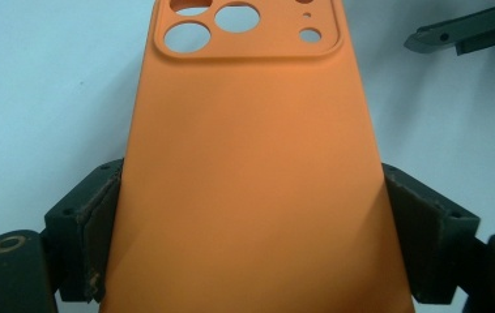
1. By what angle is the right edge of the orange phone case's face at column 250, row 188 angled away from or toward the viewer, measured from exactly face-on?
Away from the viewer by 5 degrees
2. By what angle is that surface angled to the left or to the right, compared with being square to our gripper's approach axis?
To the left by 1 degree
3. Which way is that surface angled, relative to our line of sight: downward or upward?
Upward
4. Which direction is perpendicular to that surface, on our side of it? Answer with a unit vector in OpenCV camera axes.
x=0.08, y=-0.30, z=-0.95
